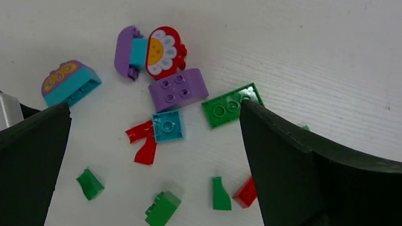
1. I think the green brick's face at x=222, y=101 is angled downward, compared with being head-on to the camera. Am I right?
no
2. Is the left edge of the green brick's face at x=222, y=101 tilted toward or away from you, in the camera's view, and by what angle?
1 deg away
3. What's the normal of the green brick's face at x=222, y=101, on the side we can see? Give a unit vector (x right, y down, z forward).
[-0.08, -0.13, -0.99]
